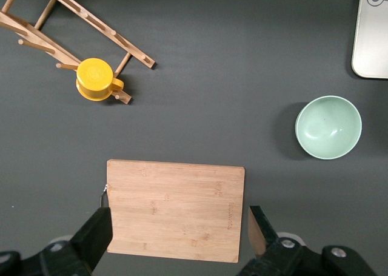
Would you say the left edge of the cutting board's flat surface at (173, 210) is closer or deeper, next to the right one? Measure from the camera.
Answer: deeper
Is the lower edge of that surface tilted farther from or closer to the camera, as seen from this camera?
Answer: farther from the camera
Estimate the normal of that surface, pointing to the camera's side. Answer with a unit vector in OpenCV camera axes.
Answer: [-0.07, 0.12, -0.99]
